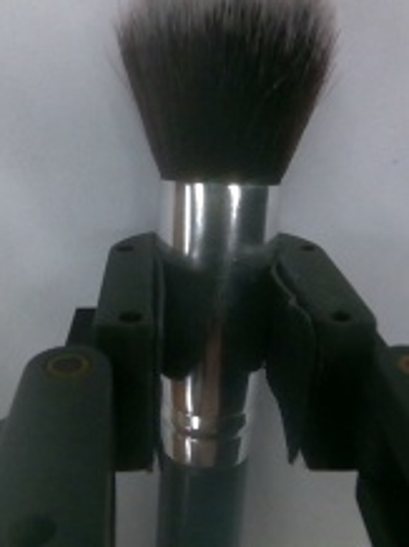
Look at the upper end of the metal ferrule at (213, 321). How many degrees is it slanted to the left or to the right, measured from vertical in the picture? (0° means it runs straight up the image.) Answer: 3 deg to the right
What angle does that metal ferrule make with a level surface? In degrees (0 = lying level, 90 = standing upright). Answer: 1 deg
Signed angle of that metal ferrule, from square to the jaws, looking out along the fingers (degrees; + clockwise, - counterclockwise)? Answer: 1
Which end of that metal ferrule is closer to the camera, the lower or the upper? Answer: the upper end
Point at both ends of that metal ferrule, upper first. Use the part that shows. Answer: (220, 183) and (205, 467)
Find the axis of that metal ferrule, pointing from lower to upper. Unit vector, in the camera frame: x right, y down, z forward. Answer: x=0.05, y=-0.97, z=-0.25
